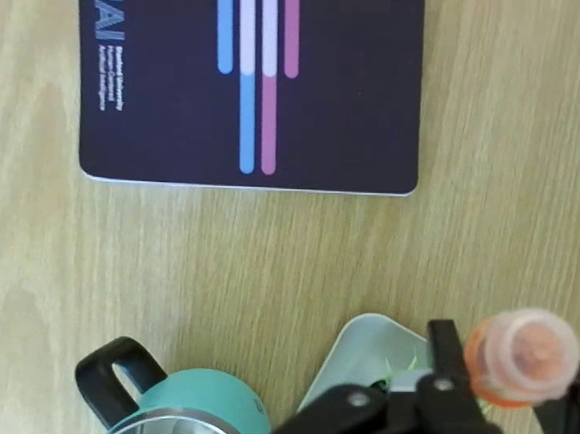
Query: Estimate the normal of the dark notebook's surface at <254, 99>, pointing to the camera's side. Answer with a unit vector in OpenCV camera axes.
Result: x=0.03, y=-0.02, z=-1.00
